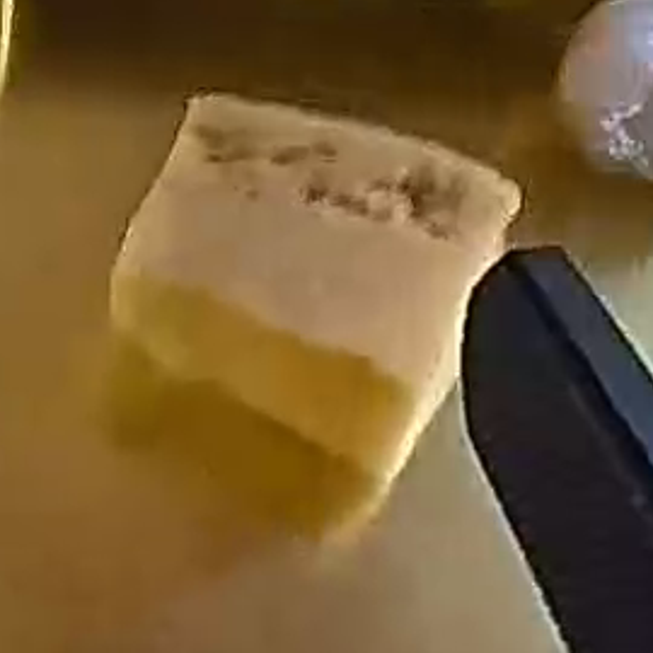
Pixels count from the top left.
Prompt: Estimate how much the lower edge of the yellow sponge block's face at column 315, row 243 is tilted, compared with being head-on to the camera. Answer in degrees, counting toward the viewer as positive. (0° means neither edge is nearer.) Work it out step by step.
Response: Normal (right, down, forward): x=0.19, y=-0.58, z=-0.79
Result: 39

